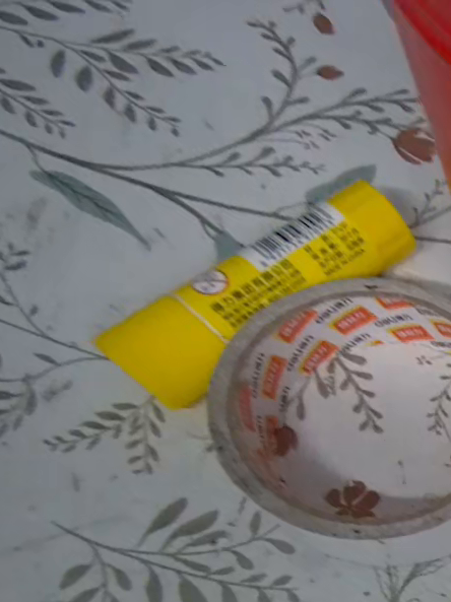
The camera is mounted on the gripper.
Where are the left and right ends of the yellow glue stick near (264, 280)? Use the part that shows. (118, 368) and (392, 204)
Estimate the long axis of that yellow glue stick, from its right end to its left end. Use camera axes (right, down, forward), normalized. (-0.78, 0.62, -0.13)
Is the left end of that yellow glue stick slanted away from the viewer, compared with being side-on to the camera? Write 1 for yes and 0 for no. 0
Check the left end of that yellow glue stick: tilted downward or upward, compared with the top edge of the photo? Down.
